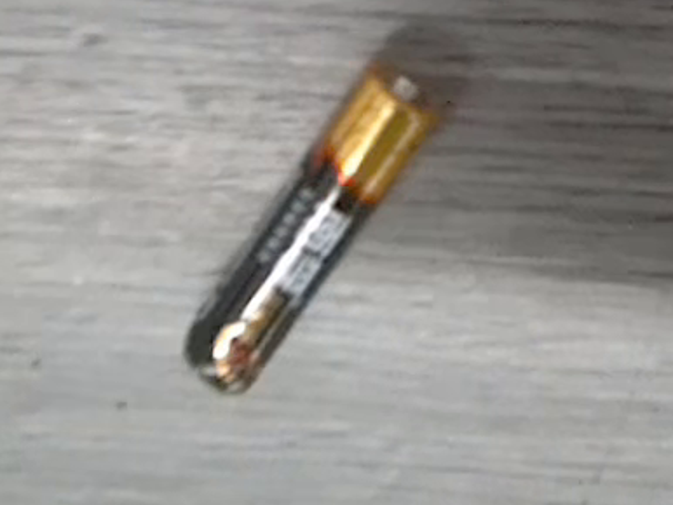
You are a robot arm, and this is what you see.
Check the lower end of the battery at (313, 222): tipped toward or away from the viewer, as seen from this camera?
away from the viewer
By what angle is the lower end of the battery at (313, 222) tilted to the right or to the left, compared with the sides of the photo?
35° to the left
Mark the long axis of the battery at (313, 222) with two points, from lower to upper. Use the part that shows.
(203, 378) and (414, 77)
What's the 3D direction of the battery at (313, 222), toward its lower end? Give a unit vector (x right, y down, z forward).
(-0.55, 0.71, 0.44)
